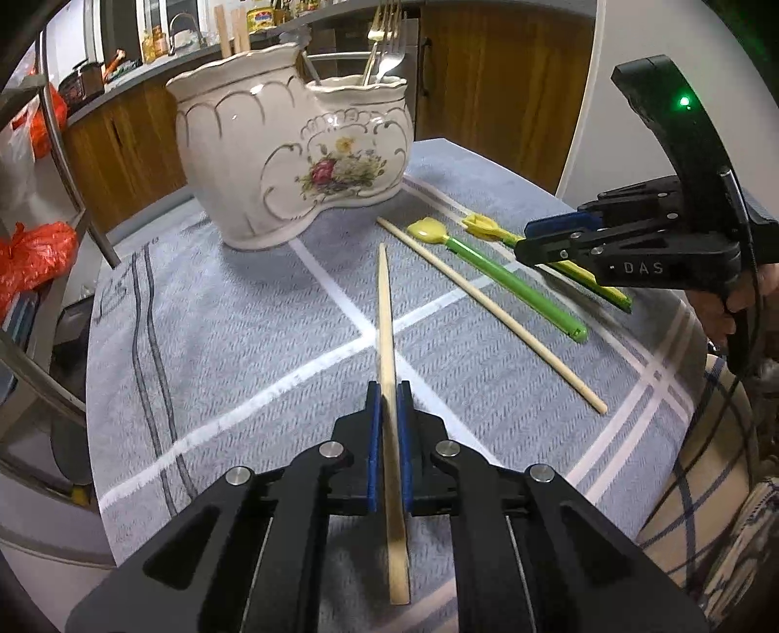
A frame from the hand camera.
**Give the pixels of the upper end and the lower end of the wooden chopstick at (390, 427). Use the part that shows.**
(380, 243) and (399, 605)

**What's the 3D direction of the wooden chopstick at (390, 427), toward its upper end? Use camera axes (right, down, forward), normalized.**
x=-0.05, y=-0.78, z=0.63

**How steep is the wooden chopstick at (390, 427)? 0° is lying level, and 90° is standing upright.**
1 deg

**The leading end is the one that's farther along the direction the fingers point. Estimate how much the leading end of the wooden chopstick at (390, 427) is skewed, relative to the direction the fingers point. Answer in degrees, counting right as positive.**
-3

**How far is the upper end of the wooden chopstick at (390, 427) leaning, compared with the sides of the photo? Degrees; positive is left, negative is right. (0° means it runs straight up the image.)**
3

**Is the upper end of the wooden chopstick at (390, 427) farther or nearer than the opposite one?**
Farther

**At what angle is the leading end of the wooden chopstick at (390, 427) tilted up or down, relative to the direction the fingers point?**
Up by 36 deg

